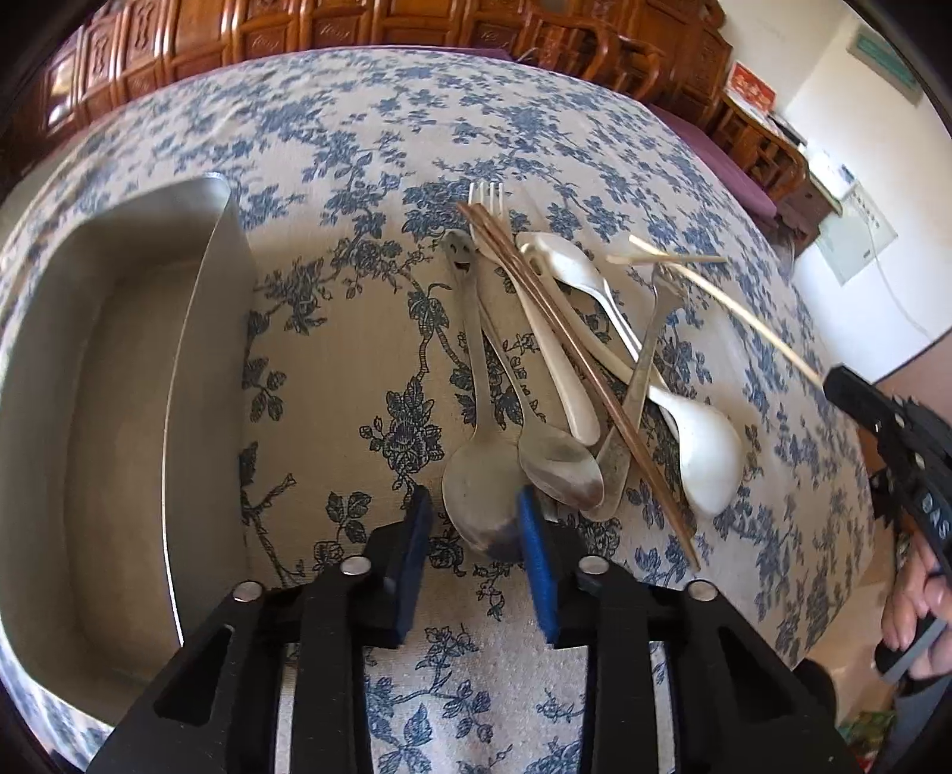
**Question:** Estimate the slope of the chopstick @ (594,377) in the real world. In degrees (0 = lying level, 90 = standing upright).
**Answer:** 0 degrees

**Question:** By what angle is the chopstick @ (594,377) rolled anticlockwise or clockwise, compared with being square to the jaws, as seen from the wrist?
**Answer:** 33 degrees anticlockwise

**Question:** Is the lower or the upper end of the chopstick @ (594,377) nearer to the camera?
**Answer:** lower

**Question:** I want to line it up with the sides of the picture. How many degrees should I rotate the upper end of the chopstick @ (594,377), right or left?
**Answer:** turn it 33 degrees right

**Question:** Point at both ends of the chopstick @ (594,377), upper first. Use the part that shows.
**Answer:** (463,199) and (700,569)

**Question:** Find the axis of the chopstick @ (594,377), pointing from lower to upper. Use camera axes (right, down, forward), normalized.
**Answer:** [-0.48, -0.83, 0.27]

